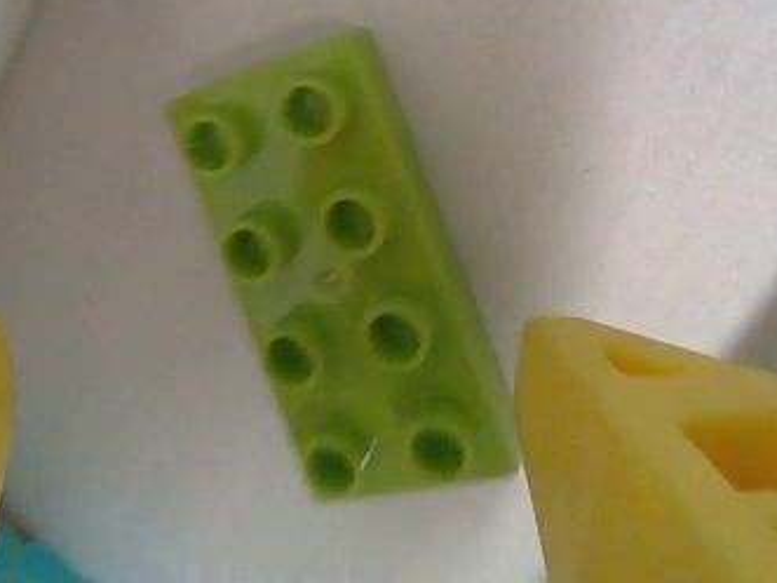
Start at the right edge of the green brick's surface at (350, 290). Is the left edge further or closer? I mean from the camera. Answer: further
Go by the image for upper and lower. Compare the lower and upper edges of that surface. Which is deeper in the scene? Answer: the lower edge
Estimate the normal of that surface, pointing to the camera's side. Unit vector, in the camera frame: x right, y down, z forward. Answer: (-0.24, 0.35, -0.91)
